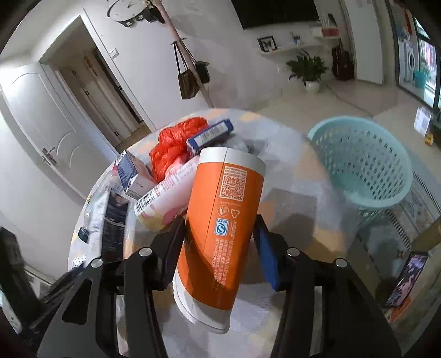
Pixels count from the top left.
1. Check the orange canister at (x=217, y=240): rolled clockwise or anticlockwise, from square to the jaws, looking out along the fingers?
Clockwise.
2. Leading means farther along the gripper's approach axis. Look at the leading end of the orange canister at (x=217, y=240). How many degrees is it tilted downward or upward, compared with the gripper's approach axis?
Up by 64°.
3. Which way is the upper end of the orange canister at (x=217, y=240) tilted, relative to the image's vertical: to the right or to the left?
Right.
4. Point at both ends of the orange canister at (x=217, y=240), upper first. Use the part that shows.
(x=236, y=149) and (x=196, y=328)
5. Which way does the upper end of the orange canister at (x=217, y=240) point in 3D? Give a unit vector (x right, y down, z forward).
(0.21, -0.96, 0.18)
